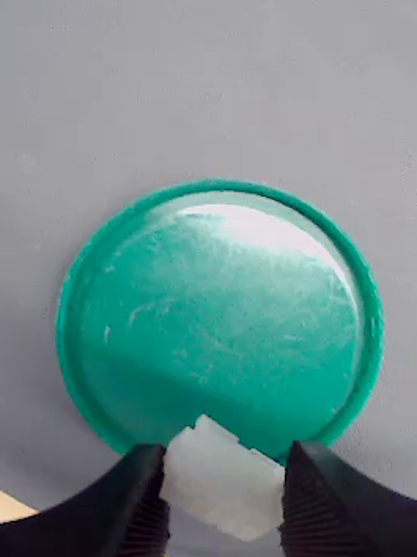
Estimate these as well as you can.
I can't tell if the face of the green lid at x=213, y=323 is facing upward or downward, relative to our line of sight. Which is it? Downward.
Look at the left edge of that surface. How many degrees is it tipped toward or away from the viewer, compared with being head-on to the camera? 1° toward the viewer.
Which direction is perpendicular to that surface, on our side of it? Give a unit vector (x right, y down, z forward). x=0.01, y=0.16, z=-0.99
